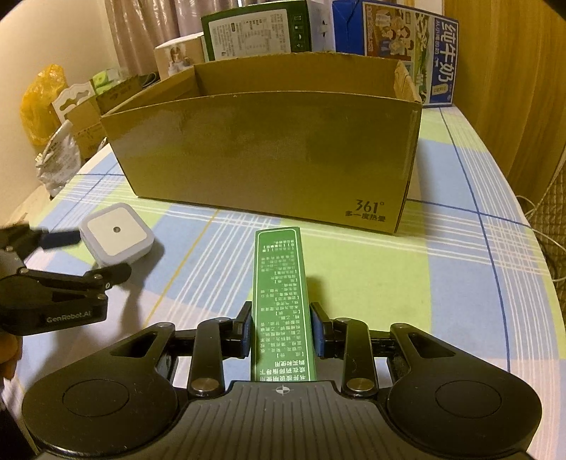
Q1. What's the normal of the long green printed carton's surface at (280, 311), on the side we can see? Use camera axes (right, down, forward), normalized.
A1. (-0.12, -0.74, -0.66)

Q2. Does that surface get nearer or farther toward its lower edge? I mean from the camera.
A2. Nearer.

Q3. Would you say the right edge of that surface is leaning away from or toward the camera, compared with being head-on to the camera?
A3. Toward.

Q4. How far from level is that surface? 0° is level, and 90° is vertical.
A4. 4°.

